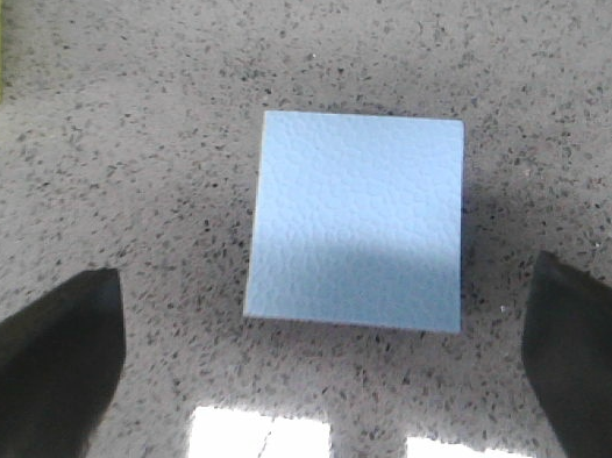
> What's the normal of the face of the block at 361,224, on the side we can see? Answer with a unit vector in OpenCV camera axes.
[-0.09, -0.13, -0.99]
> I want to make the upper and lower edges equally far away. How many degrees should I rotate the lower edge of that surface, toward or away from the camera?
turn it 8 degrees away from the camera
